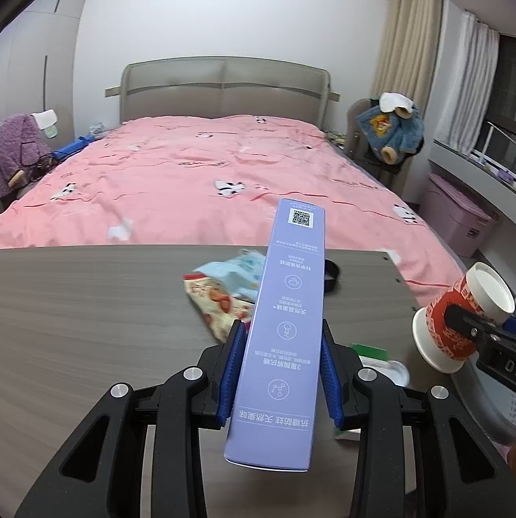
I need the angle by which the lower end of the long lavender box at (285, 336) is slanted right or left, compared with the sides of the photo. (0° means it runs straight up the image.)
8° left
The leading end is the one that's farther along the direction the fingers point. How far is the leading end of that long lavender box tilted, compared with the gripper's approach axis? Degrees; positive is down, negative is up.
-35
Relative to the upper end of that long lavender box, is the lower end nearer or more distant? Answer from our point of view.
nearer
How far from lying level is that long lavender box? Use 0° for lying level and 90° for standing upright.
8°
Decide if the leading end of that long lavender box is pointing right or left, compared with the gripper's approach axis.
right
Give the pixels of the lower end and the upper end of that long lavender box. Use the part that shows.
(265, 469) and (302, 200)
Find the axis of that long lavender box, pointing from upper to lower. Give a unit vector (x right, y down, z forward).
[-0.19, 0.72, -0.67]
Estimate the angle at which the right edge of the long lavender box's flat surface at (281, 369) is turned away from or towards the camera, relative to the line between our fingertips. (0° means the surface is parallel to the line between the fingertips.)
8° away
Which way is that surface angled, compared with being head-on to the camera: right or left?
right
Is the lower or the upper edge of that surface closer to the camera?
lower
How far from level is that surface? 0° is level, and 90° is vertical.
8°
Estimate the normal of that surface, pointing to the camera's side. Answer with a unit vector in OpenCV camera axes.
[0.08, -0.67, -0.74]
